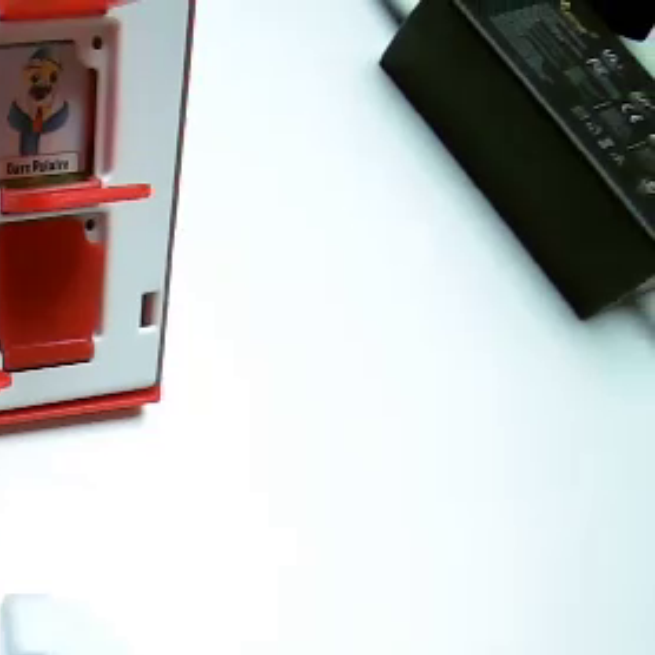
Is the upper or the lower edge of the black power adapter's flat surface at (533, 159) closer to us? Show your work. Normal (right, down, forward): (-0.65, 0.27, -0.71)
Result: Upper
